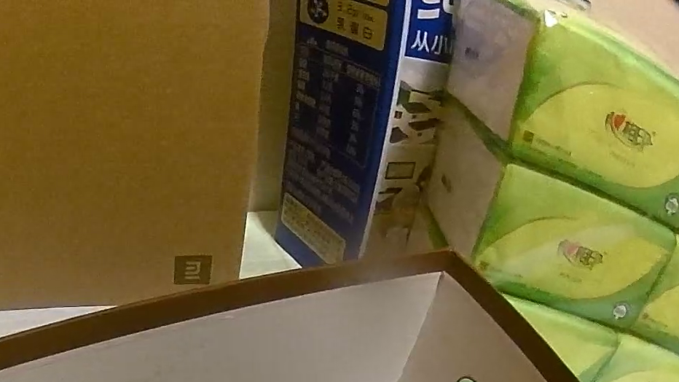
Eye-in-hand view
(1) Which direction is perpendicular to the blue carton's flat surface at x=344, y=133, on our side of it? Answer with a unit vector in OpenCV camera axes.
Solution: [-0.77, 0.13, -0.62]
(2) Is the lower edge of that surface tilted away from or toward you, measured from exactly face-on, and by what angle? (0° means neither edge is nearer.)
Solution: Away by 7°
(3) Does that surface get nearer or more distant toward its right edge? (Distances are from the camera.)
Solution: Nearer
